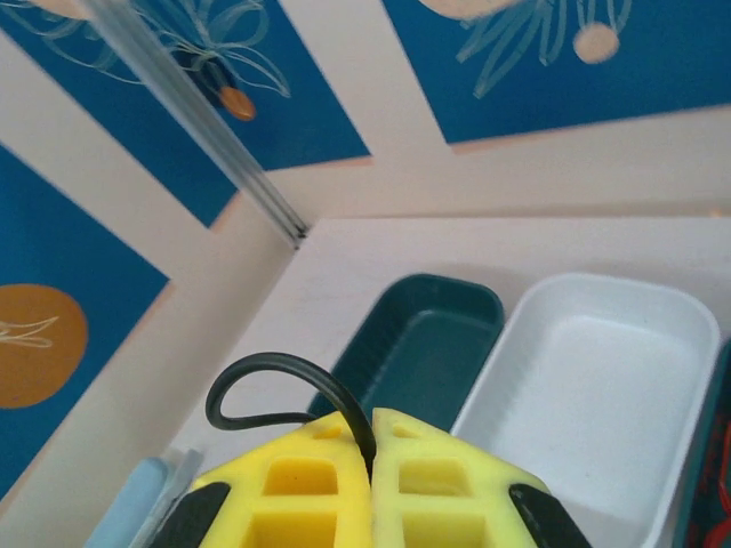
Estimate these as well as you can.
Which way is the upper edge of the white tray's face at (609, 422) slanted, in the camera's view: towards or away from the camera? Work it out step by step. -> Normal (right, down, forward): [-0.48, -0.60, -0.64]
Result: Away
